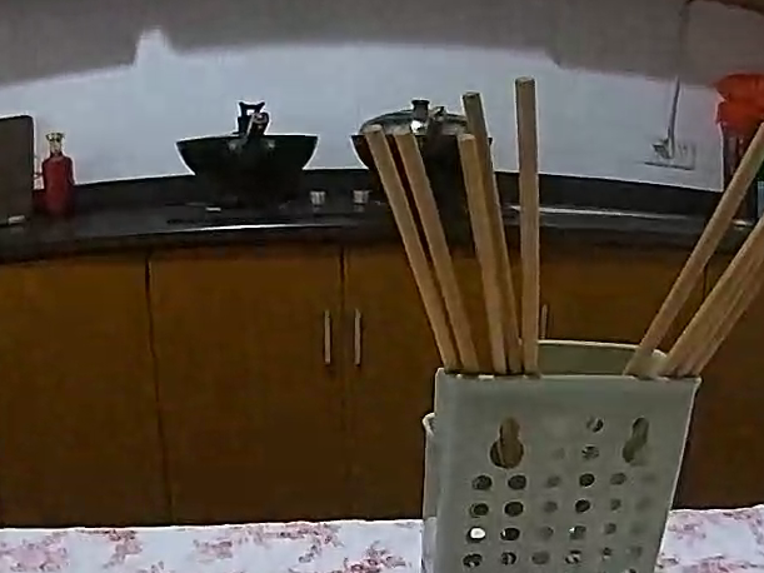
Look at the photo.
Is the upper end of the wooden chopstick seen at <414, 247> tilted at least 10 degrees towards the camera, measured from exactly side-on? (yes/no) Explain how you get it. Ends: upper <372, 126>; lower <453, 370>
Axis, lower to upper (right, down, forward): [-0.29, -0.80, -0.53]
Result: Yes
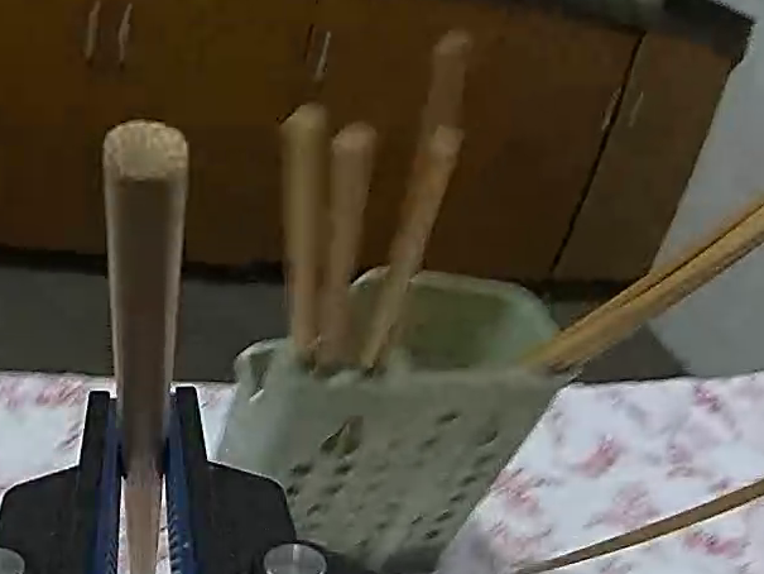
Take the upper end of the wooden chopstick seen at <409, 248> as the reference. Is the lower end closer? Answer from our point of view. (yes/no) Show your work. Ends: lower <368, 369>; upper <446, 125>
Axis, upper to lower (right, down, forward): [-0.18, 0.59, 0.79]
Result: No
